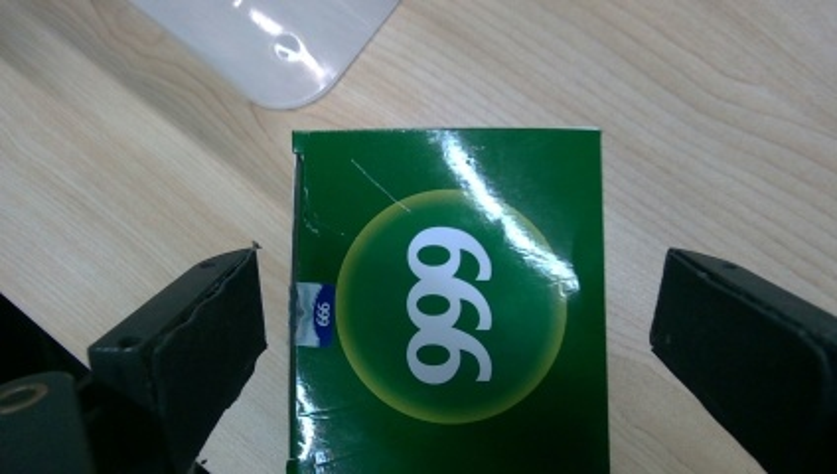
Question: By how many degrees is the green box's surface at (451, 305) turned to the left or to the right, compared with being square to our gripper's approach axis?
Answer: left by 4°

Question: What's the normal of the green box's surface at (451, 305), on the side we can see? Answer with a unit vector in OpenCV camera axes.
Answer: x=-0.05, y=-0.08, z=-1.00

